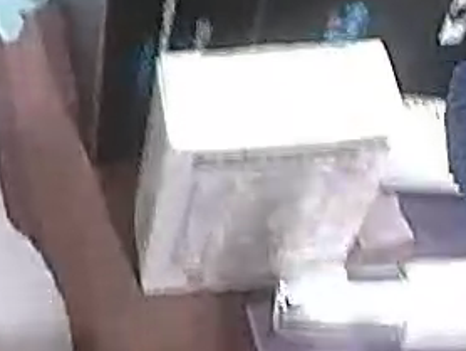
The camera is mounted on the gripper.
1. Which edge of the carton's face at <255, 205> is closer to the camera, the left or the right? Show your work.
Normal (right, down, forward): [0.14, 0.84, -0.52]
Result: Left
